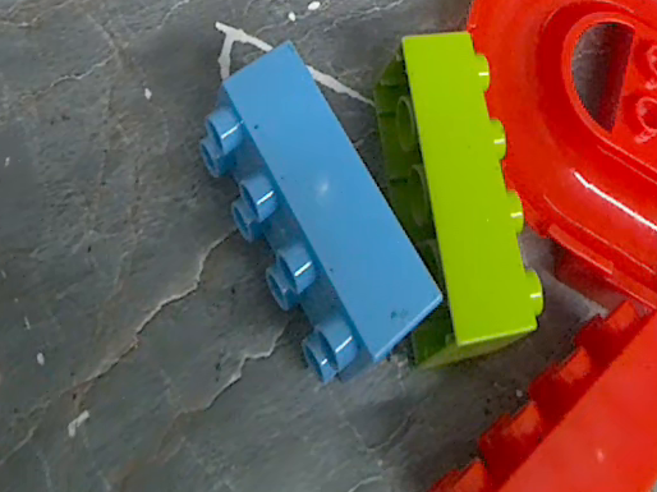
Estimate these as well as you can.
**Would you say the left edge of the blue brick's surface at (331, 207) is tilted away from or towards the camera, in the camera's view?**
Towards the camera

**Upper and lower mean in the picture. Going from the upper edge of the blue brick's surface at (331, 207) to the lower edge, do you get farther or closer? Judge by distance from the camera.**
Closer

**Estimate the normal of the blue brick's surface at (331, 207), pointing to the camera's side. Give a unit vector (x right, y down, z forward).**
(0.18, -0.22, -0.96)

